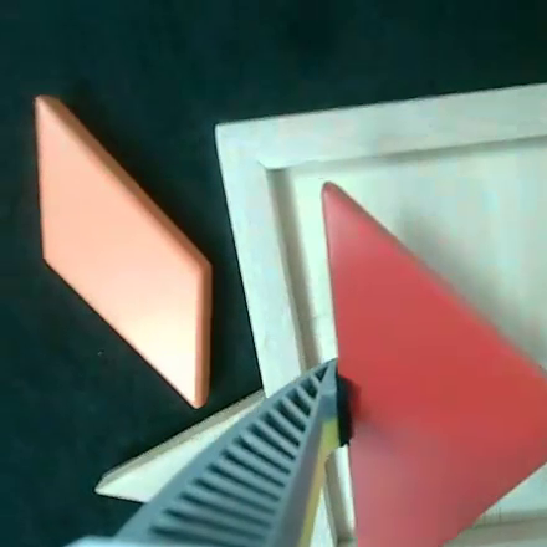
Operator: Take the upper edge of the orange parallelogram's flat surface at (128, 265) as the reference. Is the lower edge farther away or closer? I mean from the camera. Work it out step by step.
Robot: Normal (right, down, forward): (-0.22, 0.25, -0.94)
Result: Farther away.
